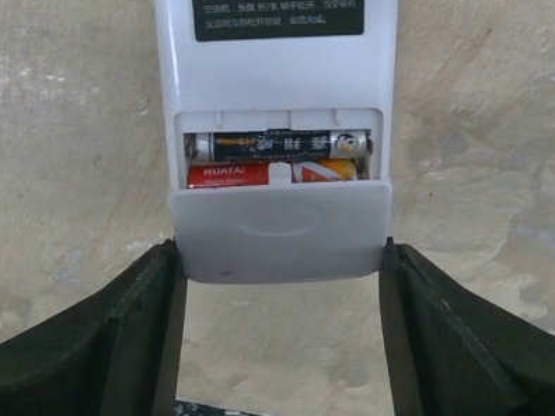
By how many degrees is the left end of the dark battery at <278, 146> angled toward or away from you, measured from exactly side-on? 0 degrees
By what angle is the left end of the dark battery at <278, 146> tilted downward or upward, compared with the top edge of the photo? 1 degree down
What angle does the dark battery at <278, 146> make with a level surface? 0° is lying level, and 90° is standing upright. 1 degree
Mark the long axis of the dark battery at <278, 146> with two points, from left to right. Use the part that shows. <185, 147> and <370, 145>
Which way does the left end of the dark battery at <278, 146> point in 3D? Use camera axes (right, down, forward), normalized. [-1.00, 0.01, 0.00]
